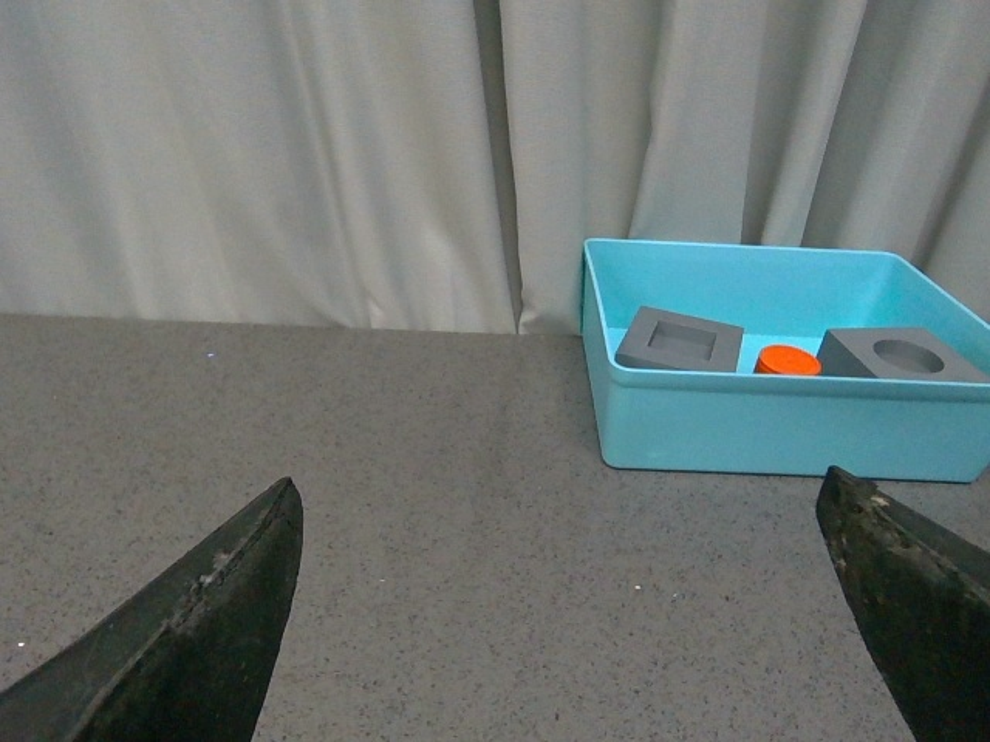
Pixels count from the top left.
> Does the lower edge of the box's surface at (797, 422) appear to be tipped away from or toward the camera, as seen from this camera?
Away.
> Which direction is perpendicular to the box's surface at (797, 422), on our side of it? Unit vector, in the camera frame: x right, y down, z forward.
[-0.05, 0.61, -0.79]
